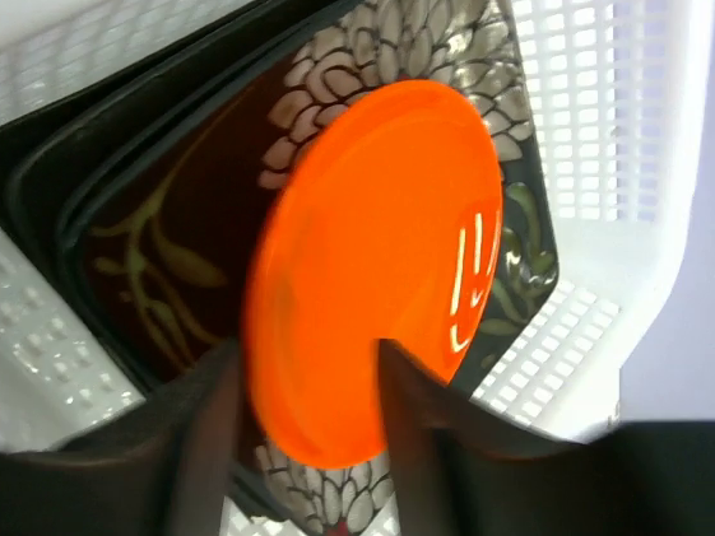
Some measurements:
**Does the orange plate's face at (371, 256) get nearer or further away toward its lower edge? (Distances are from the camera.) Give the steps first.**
Normal (right, down, forward): [0.69, 0.23, -0.68]
Result: further away

